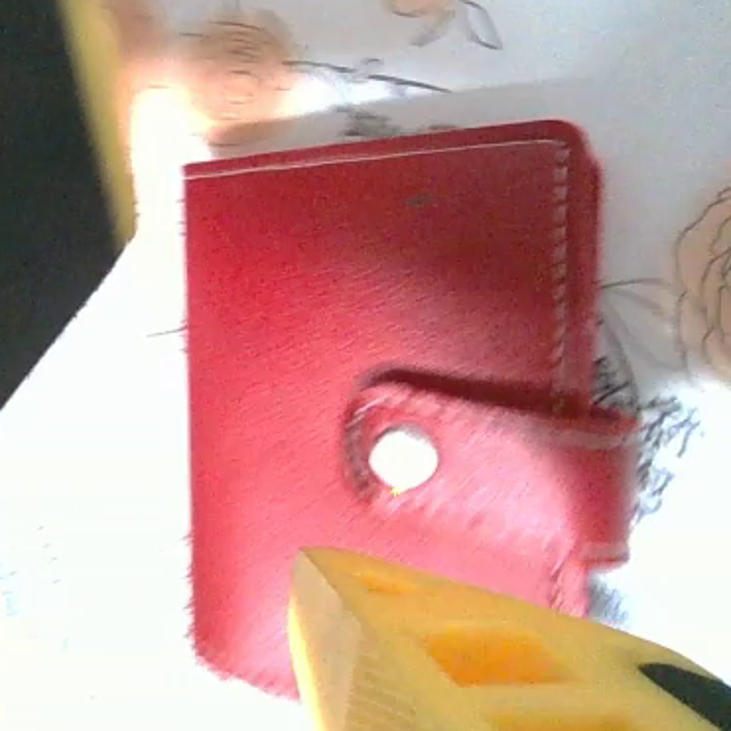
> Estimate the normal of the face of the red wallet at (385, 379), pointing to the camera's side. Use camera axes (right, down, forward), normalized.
[-0.37, 0.14, -0.92]
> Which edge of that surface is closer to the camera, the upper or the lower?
upper
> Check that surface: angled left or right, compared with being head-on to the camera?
left
